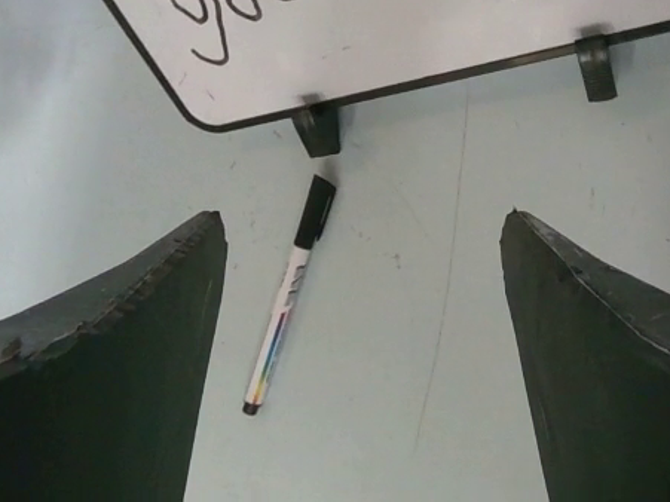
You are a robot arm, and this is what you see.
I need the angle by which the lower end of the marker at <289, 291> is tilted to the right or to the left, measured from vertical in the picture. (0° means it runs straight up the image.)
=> 19 degrees left
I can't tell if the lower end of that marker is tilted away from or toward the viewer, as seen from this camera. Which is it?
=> away
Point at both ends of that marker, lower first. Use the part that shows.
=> <247, 414> and <327, 178>
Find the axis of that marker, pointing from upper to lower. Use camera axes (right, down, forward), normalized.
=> [-0.32, 0.93, 0.20]
